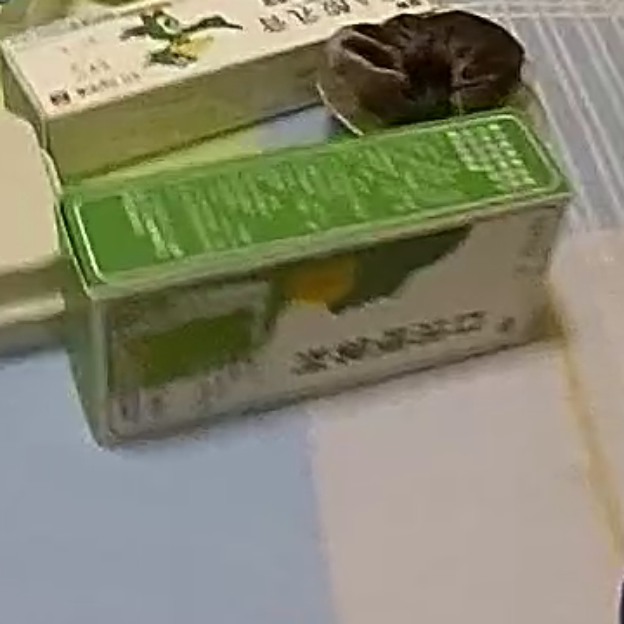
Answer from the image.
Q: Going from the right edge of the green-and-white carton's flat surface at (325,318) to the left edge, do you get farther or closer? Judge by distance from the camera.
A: Closer.
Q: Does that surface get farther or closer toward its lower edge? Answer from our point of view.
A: Farther.
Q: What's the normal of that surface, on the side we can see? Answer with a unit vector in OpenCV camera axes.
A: [0.36, 0.70, -0.62]
